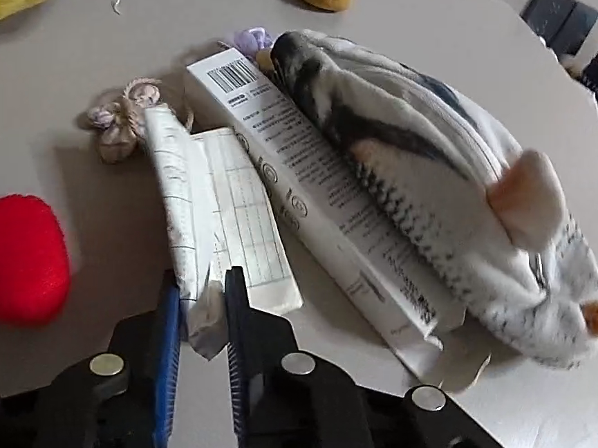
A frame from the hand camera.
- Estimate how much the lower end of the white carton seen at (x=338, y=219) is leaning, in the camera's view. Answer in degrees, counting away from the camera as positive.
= -8
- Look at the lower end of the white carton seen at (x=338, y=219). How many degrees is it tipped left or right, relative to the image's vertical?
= 37° right.
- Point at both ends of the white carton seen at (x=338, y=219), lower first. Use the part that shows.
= (x=460, y=391) and (x=203, y=53)
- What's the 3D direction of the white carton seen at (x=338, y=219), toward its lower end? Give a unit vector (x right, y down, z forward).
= x=0.59, y=0.79, z=-0.15
